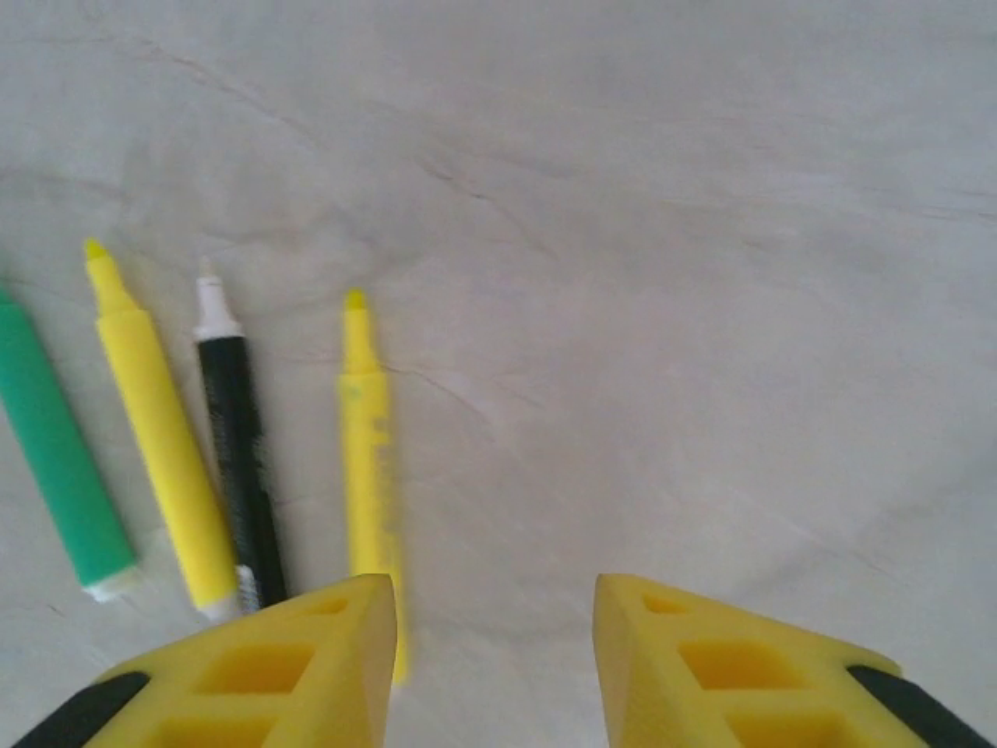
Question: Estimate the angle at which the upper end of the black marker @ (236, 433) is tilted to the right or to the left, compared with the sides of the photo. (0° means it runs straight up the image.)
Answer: left by 10°

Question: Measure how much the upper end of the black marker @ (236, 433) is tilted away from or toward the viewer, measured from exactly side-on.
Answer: away by 3°

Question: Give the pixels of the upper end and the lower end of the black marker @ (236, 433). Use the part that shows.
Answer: (206, 260) and (268, 607)

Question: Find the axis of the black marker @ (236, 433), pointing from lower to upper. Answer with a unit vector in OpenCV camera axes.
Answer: (-0.21, -0.98, 0.07)

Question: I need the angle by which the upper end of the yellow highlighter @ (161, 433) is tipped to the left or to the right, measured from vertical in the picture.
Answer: left by 19°

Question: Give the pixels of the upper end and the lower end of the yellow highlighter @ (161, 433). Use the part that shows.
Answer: (94, 239) and (227, 618)

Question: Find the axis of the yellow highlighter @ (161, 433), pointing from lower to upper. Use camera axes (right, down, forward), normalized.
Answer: (-0.36, -0.93, 0.05)

